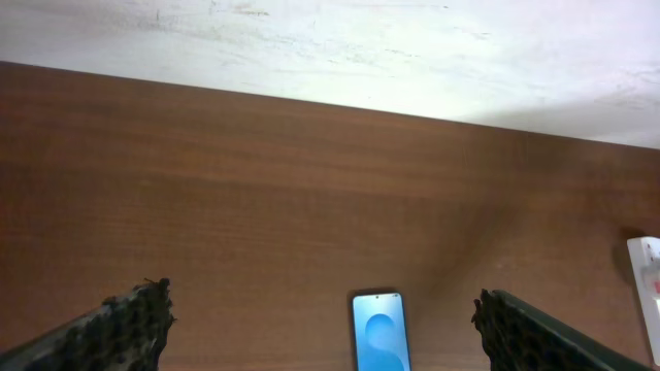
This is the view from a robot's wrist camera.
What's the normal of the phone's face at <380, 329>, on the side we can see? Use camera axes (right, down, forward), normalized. x=0.17, y=-0.28, z=-0.94
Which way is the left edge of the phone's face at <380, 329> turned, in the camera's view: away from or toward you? Toward.
